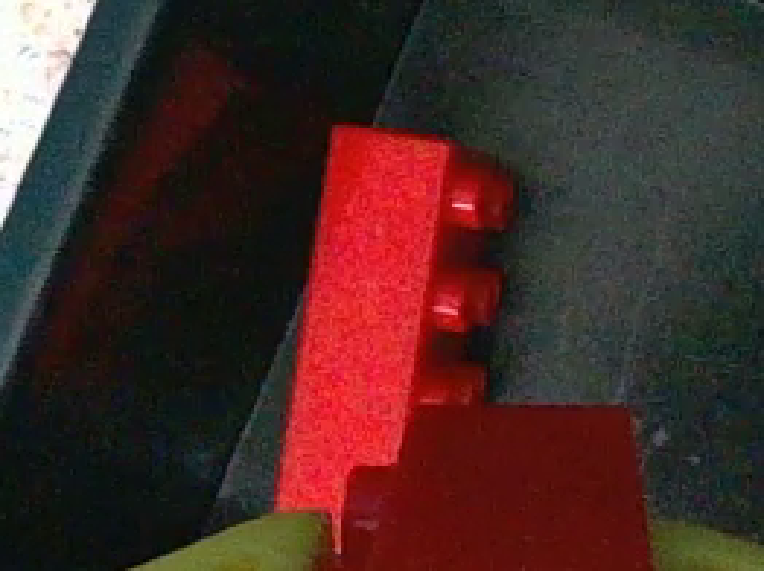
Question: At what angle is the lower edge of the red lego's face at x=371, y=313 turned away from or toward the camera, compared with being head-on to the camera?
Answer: Away from the camera by 3°

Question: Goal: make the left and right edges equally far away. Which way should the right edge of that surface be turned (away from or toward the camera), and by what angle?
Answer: Turn it away from the camera by 20°

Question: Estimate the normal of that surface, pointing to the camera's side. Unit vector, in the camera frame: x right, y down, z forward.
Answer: [-0.34, 0.02, -0.94]

